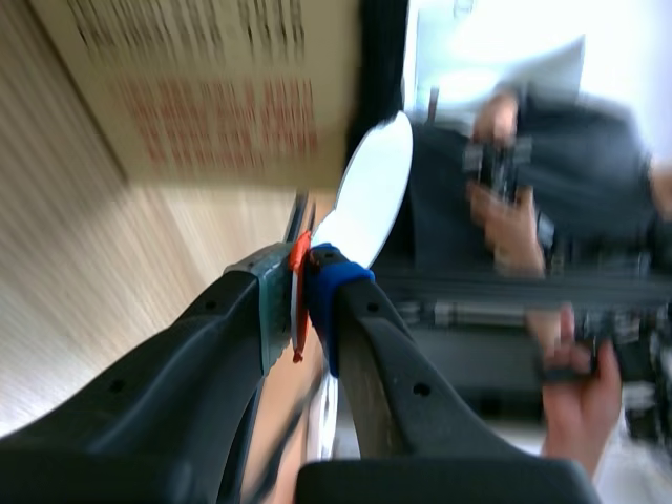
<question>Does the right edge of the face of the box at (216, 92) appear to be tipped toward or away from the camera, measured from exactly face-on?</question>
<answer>Toward the camera.</answer>
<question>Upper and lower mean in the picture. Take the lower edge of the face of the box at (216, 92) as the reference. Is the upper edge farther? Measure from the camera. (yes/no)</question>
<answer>No.</answer>
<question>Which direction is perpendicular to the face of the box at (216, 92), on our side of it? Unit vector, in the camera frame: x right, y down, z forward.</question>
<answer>(-0.16, 0.76, -0.62)</answer>
